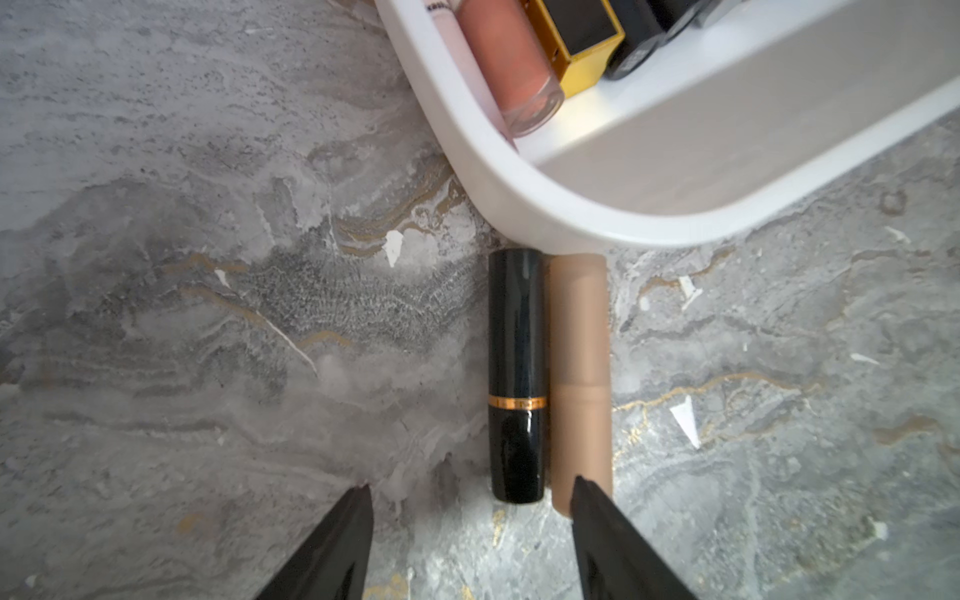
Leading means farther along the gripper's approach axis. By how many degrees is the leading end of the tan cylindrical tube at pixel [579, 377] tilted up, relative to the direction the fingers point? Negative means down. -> 60
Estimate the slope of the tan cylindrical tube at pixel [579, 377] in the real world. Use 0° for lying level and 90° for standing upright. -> 0°
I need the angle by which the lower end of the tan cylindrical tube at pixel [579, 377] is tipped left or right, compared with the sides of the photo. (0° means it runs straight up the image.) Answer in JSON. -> {"direction": "right", "degrees": 1}
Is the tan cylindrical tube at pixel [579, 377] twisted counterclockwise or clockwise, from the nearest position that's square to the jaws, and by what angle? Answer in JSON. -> {"direction": "none", "degrees": 0}
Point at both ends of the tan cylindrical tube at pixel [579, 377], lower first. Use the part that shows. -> [583, 518] and [576, 254]
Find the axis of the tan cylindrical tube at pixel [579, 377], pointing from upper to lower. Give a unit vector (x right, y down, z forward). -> [0.01, 1.00, -0.08]
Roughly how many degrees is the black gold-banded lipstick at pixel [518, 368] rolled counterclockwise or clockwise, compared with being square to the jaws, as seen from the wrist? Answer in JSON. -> {"direction": "none", "degrees": 0}
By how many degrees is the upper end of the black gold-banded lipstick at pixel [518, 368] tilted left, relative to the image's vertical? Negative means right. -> 1
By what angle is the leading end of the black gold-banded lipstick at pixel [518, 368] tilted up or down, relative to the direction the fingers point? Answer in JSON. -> {"direction": "up", "degrees": 59}
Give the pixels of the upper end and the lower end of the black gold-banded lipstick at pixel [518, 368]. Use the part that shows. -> [516, 248] and [520, 503]
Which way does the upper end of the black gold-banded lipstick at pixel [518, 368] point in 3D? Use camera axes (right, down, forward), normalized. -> [-0.01, -1.00, 0.09]
